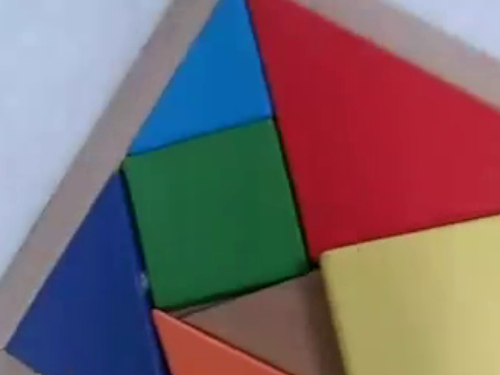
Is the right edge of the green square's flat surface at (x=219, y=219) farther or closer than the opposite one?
Closer.

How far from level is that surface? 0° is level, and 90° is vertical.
1 degree.

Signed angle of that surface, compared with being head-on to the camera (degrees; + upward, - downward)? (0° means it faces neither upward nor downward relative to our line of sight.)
13

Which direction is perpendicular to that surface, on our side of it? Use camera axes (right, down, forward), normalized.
(-0.26, -0.26, -0.93)

